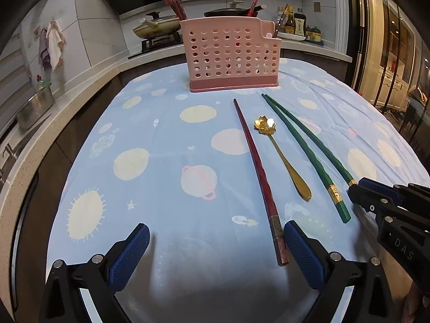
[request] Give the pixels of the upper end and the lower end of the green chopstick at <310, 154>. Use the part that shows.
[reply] <261, 94> and <347, 221>
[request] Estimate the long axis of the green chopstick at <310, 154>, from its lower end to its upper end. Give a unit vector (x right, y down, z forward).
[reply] x=-0.15, y=-0.71, z=0.69
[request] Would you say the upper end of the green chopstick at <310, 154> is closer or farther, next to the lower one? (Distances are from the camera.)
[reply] farther
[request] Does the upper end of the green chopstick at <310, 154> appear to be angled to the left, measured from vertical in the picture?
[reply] yes
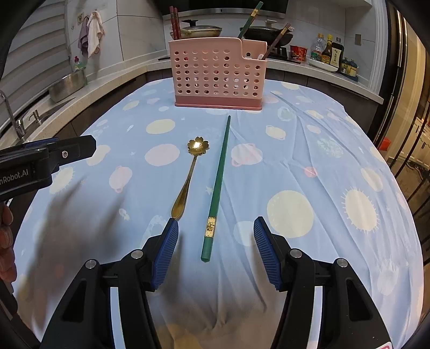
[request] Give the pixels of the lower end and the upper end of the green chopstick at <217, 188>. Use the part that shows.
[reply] <204, 262> and <229, 115>
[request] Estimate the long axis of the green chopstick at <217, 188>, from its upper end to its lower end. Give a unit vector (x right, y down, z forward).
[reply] x=-0.14, y=0.71, z=-0.69
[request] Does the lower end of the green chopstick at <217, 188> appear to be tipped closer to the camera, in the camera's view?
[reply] yes
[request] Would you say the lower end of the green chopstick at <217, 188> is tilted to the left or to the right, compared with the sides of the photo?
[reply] left
